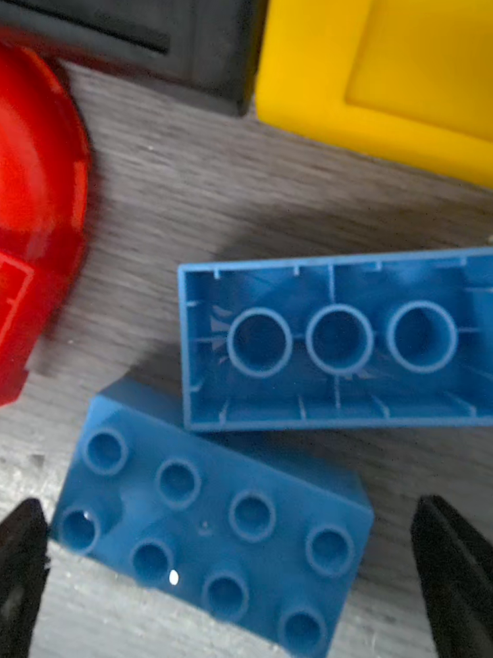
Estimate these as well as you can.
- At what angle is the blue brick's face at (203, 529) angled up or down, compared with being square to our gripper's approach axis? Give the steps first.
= Normal (right, down, forward): [-0.03, 0.04, -1.00]
Fingers: [-0.03, -0.56, 0.82]
Result: up by 32 degrees
